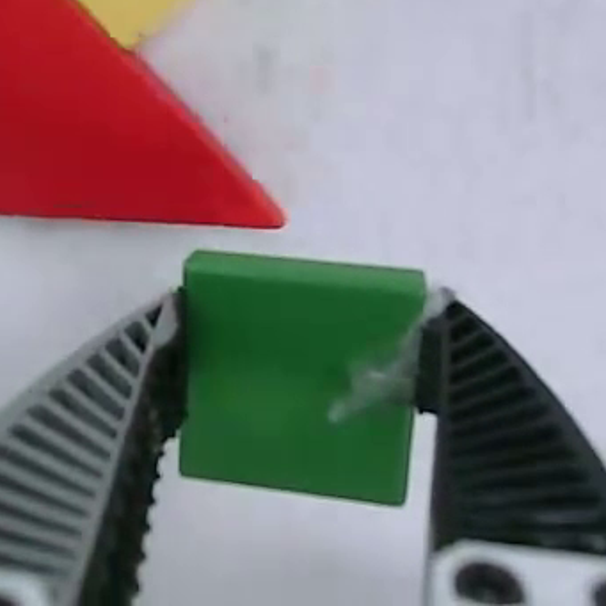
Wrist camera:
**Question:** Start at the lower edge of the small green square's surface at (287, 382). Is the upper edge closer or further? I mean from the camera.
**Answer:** closer

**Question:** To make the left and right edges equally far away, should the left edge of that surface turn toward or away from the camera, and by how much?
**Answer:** turn it toward the camera by 6°

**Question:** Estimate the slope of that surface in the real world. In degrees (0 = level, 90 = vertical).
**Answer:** 14°

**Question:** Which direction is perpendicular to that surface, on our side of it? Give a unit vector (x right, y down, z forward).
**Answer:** x=-0.08, y=0.42, z=-0.91

